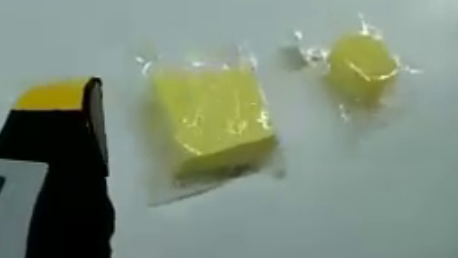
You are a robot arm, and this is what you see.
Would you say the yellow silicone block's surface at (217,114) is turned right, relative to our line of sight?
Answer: yes
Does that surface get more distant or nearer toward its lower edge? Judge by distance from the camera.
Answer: nearer
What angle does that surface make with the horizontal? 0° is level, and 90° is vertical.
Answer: 2 degrees
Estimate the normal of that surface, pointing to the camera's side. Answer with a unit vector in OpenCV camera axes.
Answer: [0.36, -0.46, -0.81]
